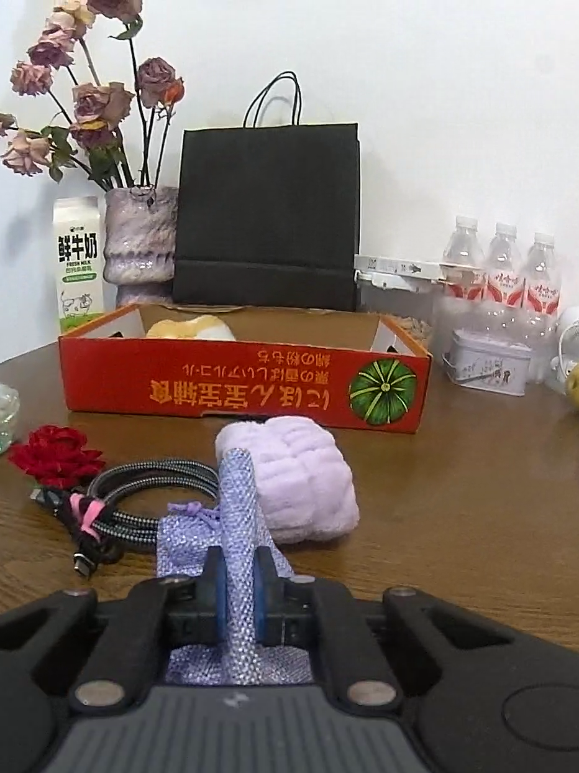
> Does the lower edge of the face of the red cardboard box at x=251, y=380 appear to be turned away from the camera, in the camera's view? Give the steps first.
Normal (right, down, forward): x=-0.01, y=0.35, z=-0.94
Result: Yep
